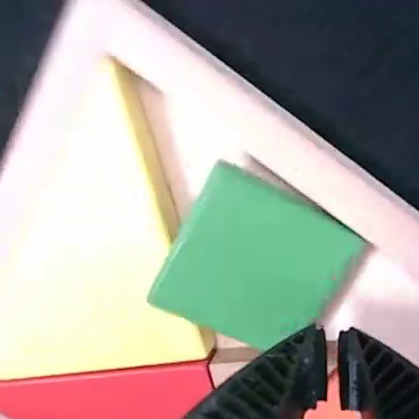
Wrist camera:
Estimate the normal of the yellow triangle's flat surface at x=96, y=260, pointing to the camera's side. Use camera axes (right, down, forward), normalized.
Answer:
(-0.30, 0.30, -0.91)
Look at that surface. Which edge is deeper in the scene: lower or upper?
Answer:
Lower.
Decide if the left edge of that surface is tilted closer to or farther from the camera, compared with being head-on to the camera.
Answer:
Farther.
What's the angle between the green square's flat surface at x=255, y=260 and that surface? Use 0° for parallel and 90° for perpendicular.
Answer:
5 deg.
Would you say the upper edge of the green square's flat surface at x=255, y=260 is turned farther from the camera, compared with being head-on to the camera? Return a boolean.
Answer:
False
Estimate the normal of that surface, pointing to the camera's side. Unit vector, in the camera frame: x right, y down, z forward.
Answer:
(-0.21, 0.32, -0.92)
